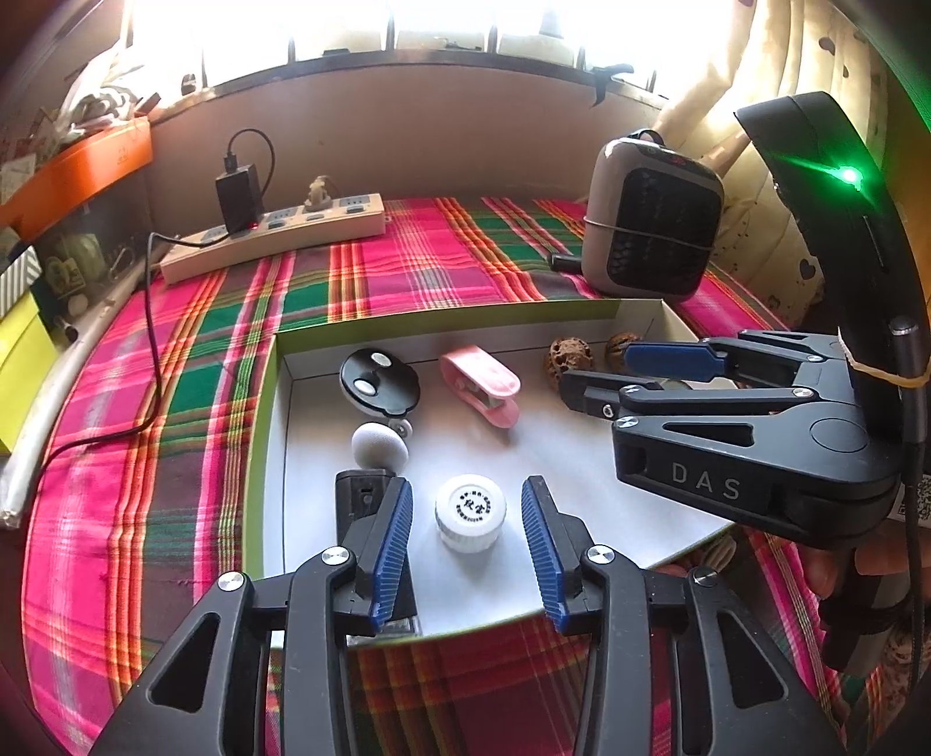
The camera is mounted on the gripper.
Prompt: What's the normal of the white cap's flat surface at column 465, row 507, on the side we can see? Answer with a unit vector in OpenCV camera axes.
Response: [0.07, -0.70, -0.71]

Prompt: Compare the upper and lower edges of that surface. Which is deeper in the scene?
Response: upper

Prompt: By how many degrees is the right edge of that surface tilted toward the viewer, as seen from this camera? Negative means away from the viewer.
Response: -4

